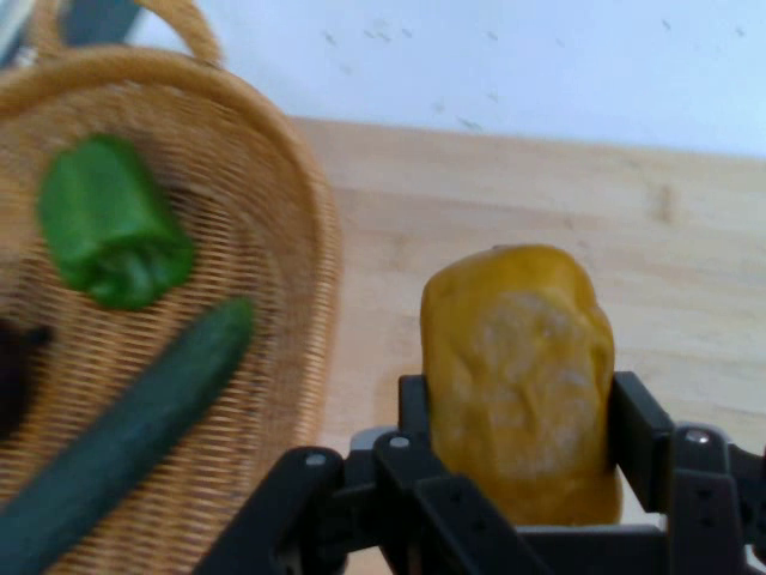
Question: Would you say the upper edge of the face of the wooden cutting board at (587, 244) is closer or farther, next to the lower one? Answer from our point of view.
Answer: farther

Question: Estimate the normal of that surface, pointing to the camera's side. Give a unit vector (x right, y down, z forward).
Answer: [-0.15, -0.33, -0.93]

